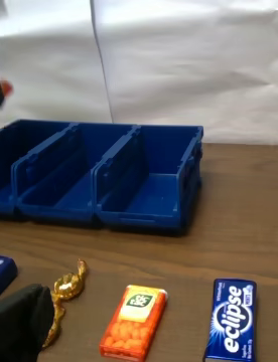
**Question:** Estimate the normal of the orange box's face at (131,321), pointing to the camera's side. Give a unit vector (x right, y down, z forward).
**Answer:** [-0.13, -0.86, -0.49]

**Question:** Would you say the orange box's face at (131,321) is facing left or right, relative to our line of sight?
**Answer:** Left.

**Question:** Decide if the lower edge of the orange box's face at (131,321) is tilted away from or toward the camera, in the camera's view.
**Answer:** Toward the camera.

